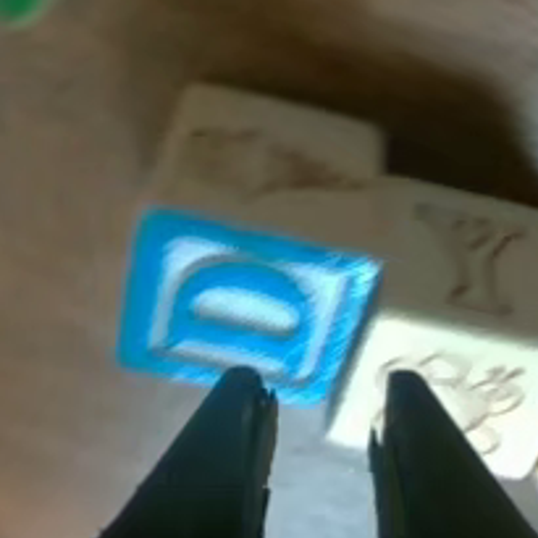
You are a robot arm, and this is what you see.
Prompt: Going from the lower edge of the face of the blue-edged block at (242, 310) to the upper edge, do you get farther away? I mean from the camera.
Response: Nope

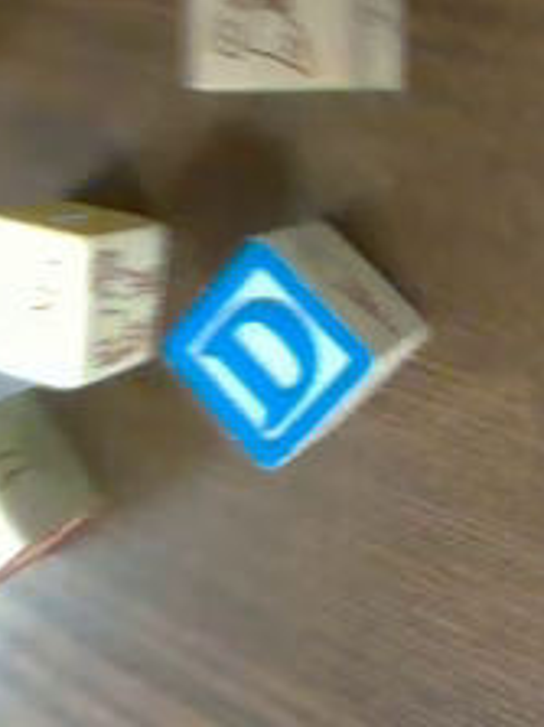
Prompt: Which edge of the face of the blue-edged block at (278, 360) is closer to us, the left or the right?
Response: Right

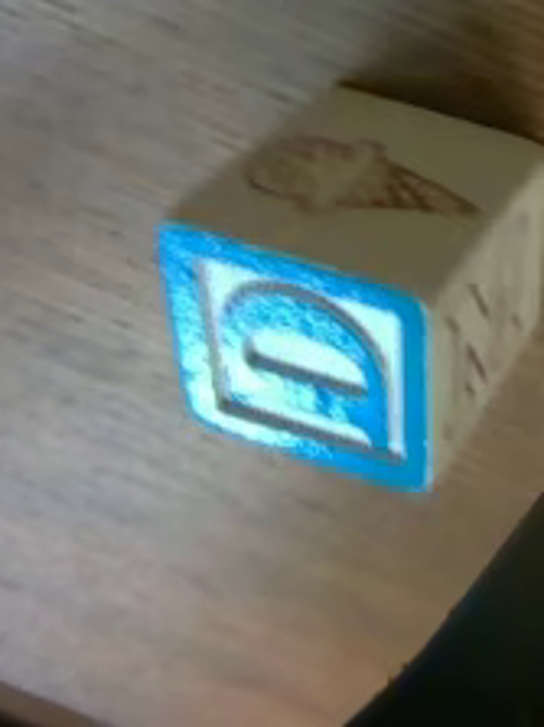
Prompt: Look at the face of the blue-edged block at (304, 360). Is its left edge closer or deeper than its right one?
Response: Deeper

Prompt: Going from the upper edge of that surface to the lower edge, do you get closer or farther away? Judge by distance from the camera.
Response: Farther away

